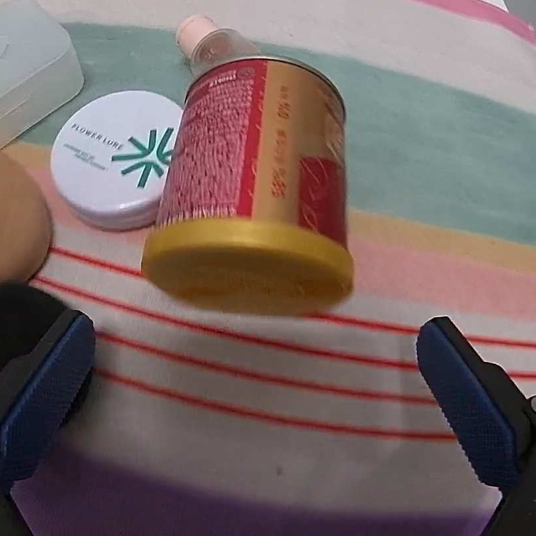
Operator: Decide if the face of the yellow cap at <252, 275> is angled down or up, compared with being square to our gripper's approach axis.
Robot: down
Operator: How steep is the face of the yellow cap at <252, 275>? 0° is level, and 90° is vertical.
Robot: 87 degrees
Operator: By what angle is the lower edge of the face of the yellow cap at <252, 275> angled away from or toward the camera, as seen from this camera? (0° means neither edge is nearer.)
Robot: away by 68 degrees
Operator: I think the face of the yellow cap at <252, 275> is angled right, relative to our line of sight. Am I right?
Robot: no
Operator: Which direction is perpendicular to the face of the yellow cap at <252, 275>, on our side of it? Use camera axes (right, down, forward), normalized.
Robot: x=-0.08, y=0.92, z=-0.39
